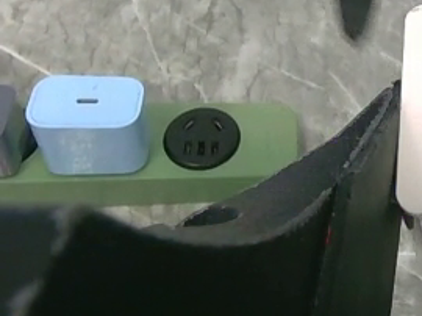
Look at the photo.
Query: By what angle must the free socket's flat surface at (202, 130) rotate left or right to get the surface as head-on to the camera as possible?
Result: turn it 2 degrees right
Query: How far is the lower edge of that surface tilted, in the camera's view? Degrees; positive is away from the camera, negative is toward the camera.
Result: -31
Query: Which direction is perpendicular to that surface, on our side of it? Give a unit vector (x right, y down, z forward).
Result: (-0.03, -0.48, -0.88)
